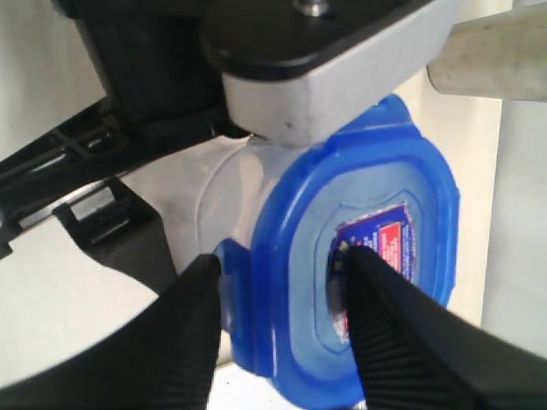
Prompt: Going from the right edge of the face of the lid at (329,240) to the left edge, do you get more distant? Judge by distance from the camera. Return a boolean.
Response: false

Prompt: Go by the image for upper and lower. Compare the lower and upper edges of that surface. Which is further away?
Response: the lower edge

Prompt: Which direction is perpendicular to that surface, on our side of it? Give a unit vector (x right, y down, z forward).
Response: x=0.62, y=0.23, z=-0.75

